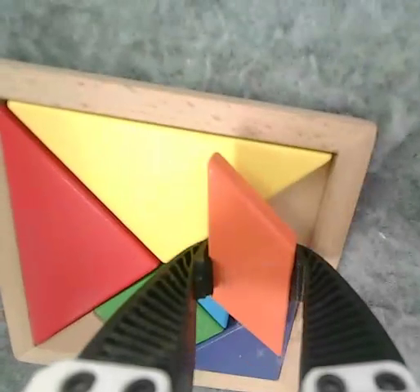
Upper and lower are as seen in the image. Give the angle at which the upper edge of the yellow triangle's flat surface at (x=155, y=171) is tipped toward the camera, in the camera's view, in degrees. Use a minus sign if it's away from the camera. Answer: 23
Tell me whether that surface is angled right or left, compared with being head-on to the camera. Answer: Left
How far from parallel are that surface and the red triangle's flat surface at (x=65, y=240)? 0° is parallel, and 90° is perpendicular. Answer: 2°
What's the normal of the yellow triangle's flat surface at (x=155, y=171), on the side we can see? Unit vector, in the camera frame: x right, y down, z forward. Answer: [-0.17, 0.43, -0.89]
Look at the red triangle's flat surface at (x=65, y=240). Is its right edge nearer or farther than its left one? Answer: Nearer
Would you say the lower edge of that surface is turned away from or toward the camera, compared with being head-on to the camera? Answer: Away
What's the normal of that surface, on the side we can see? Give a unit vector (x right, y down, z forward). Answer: [-0.20, 0.42, -0.89]
